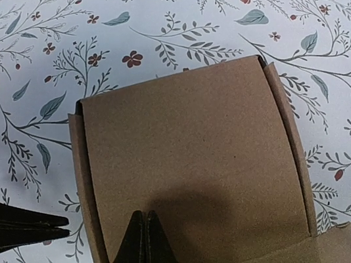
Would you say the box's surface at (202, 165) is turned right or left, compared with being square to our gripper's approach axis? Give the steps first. Normal (right, down, forward): x=-0.06, y=-0.20, z=-0.98
Fingers: x=-0.14, y=-0.52, z=0.84
Result: Left
